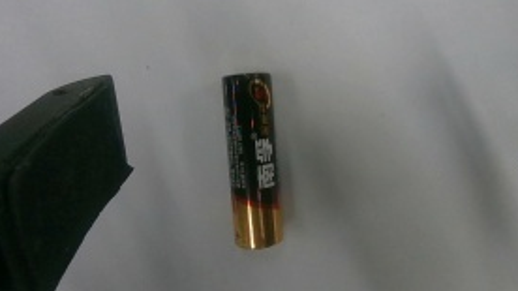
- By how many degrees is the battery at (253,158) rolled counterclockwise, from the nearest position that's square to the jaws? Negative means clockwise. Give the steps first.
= Ends: upper (245,73); lower (261,248)
Axis, lower to upper (right, down, forward): x=-0.10, y=-0.99, z=-0.12
Fingers: x=0.07, y=-0.42, z=0.90
Result: 6
